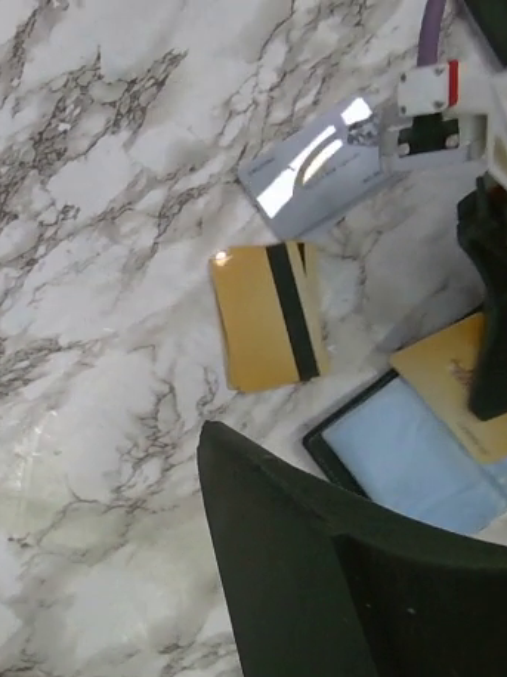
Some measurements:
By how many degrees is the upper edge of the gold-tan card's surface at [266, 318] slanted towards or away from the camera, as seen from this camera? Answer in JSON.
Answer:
{"direction": "away", "degrees": 6}
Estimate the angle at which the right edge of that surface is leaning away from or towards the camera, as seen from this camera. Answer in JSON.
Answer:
{"direction": "away", "degrees": 10}
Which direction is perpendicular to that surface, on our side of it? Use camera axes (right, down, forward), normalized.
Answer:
[0.16, -0.07, -0.98]
